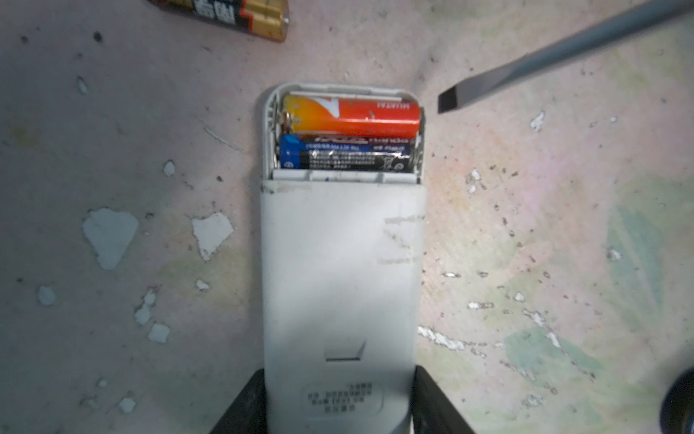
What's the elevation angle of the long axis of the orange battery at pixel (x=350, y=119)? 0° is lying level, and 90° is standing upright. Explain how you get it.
Ends: right (x=419, y=125); left (x=282, y=115)
Axis, left to right (right, down, forward): x=0.99, y=0.04, z=0.11
Up: x=0.10, y=0.05, z=-0.99
Result: 0°.
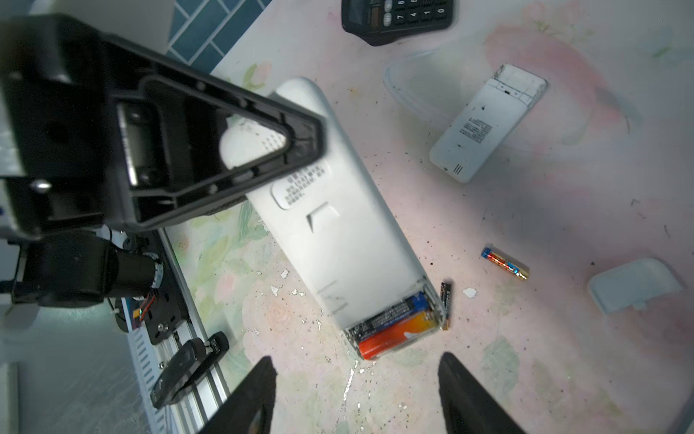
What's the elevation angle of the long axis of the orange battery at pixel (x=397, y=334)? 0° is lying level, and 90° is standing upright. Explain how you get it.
Ends: right (x=433, y=315); left (x=360, y=353)
Axis, left to right (right, down, forward): x=0.88, y=-0.47, z=-0.07
Up: x=-0.35, y=-0.26, z=-0.90
Result: 7°.
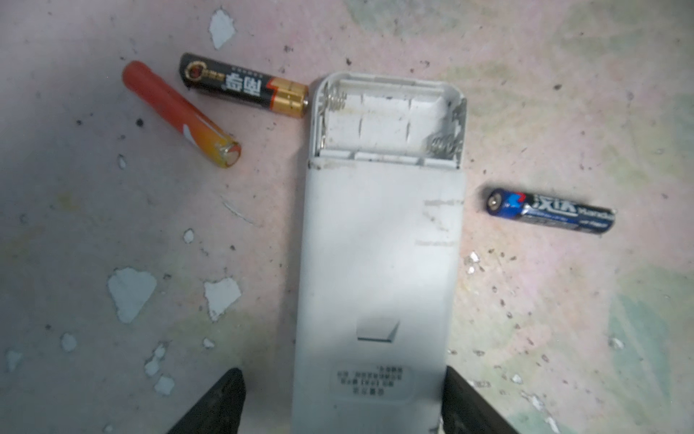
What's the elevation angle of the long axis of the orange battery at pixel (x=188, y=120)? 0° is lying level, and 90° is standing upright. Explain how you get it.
Ends: right (x=235, y=161); left (x=126, y=65)
Axis, left to right (right, down, forward): x=0.77, y=0.64, z=0.00
Up: x=0.05, y=-0.01, z=-1.00
Result: 1°.
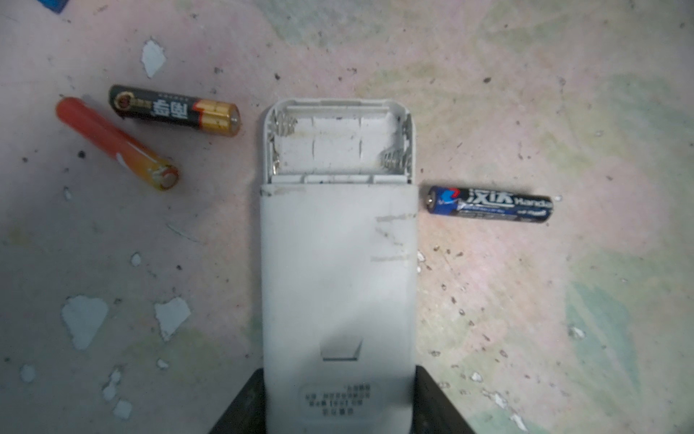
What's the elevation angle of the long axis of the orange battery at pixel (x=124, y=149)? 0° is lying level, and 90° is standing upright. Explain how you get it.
Ends: right (x=174, y=184); left (x=58, y=103)
Axis, left to right (right, down, forward): x=0.83, y=0.55, z=-0.01
Up: x=0.03, y=-0.04, z=-1.00
Result: 1°.
